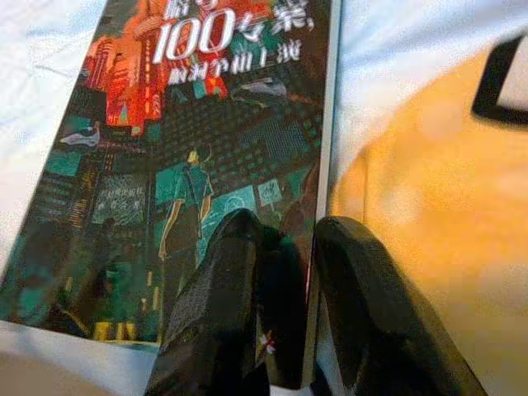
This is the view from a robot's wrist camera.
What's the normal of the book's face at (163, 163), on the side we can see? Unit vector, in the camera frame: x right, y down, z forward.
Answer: (-0.36, -0.33, -0.87)
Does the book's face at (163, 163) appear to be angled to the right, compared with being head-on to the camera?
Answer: Nope
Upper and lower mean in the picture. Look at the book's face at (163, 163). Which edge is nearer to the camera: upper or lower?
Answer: Lower
